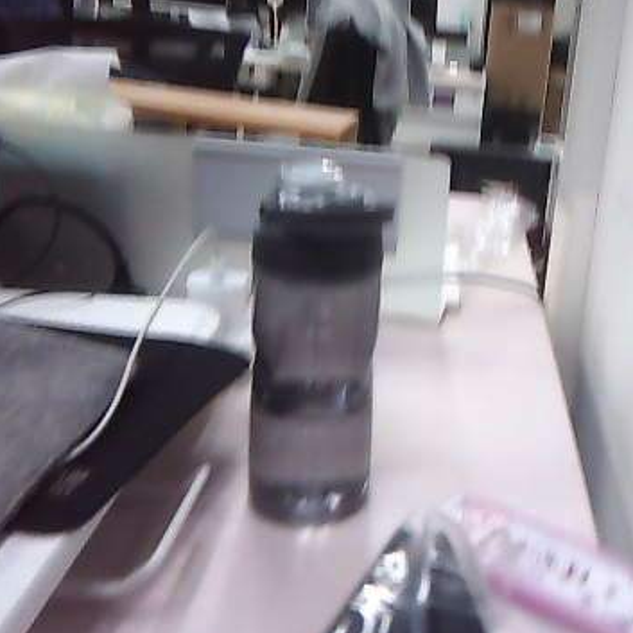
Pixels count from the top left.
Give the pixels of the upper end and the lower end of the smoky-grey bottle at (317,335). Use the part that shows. (324,160) and (310,522)
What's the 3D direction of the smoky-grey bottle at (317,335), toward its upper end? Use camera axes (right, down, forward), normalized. (0.02, -0.91, -0.40)
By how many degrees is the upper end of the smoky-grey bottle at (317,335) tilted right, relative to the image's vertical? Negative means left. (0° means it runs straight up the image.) 2
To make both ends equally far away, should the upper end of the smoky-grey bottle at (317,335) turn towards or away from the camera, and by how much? turn it 26 degrees away from the camera
